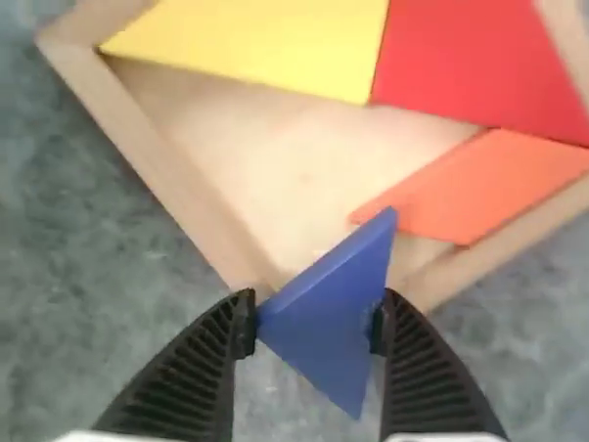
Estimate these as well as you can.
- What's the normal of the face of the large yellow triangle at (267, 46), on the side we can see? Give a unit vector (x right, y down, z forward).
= x=0.02, y=0.20, z=-0.98
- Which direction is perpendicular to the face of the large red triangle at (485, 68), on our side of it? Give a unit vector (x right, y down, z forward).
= x=0.03, y=0.21, z=-0.98
